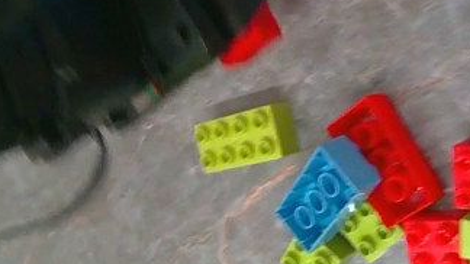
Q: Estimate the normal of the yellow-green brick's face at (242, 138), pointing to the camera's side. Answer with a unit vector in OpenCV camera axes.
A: [-0.67, 0.14, -0.73]
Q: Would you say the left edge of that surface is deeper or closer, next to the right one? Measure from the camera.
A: Deeper
